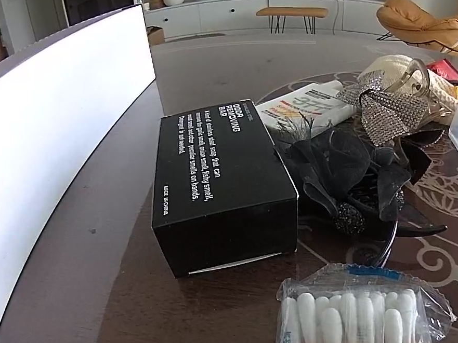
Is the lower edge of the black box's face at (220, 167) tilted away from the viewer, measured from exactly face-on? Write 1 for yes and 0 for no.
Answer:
0
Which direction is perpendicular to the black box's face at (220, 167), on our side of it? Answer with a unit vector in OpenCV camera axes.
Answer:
x=-0.14, y=-0.80, z=-0.58
